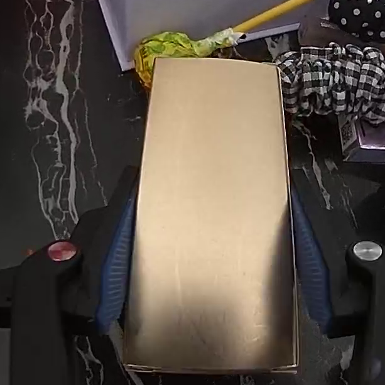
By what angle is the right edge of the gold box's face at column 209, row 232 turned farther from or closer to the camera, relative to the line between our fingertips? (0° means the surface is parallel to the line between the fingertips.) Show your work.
Normal (right, down, forward): (0.05, -0.30, -0.95)
Line between the fingertips: (1.00, 0.01, -0.03)
Result: Farther by 4 deg.
